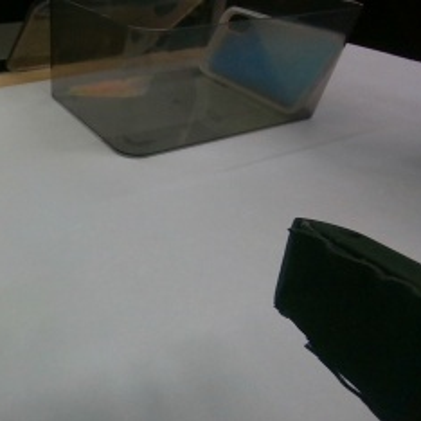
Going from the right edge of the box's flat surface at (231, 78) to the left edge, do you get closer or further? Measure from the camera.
closer
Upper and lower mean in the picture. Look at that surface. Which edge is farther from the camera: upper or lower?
lower
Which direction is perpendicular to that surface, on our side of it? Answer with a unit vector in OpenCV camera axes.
x=0.64, y=0.56, z=-0.52
